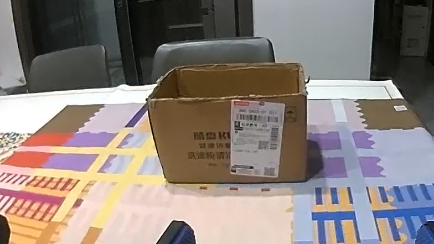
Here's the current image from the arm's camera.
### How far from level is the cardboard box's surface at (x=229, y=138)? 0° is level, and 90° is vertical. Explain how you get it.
Normal (right, down, forward): (-0.17, 0.48, -0.86)
Up: (-0.12, -0.89, -0.44)
Result: 89 degrees

